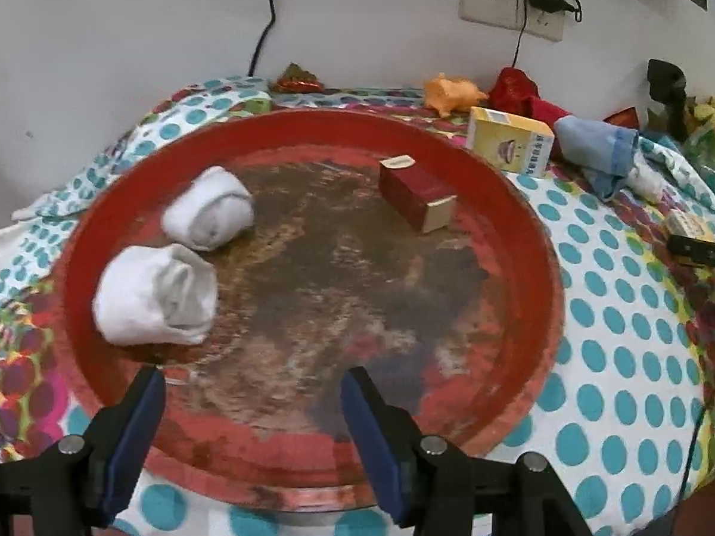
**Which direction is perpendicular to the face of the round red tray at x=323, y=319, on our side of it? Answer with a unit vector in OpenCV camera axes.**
x=0.07, y=-0.68, z=-0.73

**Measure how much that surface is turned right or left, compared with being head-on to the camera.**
Right by 1 deg.

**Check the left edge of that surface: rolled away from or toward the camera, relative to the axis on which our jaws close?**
Away from the camera.

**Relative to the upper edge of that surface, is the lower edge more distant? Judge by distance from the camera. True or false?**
False.

